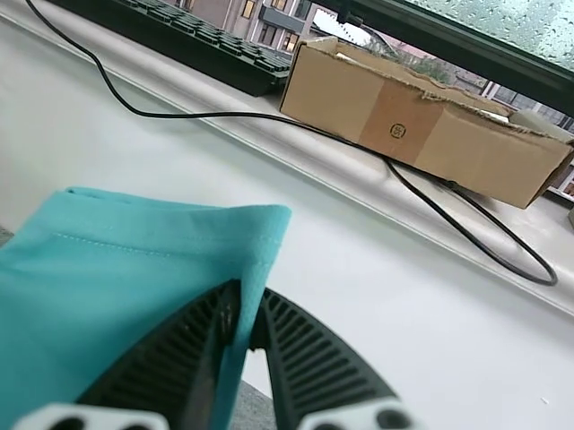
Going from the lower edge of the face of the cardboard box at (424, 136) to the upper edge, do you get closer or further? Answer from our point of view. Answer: Closer.
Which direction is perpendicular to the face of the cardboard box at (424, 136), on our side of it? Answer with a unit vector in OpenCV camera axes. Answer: [-0.26, 0.40, -0.88]
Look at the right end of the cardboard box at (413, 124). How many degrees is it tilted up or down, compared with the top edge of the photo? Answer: Down by 23 degrees.
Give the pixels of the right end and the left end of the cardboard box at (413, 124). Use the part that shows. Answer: (556, 185) and (287, 70)
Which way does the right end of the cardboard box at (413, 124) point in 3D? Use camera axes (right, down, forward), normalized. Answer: [0.91, 0.41, -0.07]
